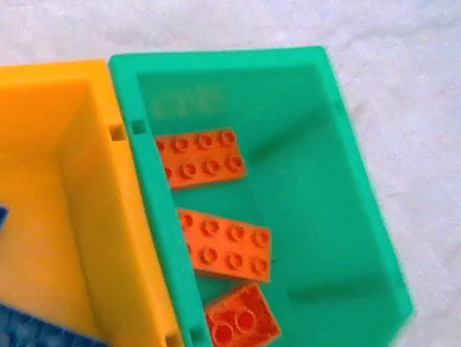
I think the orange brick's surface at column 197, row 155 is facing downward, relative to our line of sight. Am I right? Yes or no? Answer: No.
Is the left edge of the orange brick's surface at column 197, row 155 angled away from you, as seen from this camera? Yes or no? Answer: No.
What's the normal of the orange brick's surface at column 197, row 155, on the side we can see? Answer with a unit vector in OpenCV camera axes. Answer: x=0.50, y=-0.29, z=-0.81
